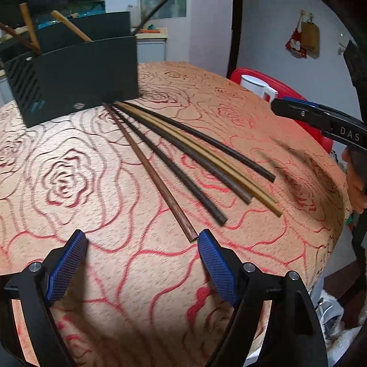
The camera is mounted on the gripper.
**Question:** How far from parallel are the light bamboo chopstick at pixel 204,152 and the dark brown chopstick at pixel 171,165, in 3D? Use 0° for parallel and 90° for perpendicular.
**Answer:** 9 degrees

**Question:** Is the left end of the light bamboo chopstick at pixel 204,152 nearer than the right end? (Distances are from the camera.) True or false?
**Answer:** false

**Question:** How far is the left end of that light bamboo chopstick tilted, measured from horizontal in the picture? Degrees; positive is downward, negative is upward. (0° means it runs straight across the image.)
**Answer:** -35

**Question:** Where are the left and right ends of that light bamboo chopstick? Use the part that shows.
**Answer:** 118,101 and 281,214

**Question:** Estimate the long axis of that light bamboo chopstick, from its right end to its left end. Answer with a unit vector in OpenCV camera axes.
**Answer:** x=-0.73, y=-0.59, z=0.35

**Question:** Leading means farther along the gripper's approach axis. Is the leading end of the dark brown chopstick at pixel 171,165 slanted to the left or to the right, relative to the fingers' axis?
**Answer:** left

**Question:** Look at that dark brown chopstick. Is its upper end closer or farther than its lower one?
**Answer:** farther

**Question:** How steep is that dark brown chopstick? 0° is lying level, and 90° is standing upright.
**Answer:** 0 degrees

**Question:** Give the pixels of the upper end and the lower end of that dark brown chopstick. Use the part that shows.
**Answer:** 113,110 and 225,223

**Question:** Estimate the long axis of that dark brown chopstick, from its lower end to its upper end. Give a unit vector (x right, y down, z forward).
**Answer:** x=-0.62, y=-0.66, z=0.43

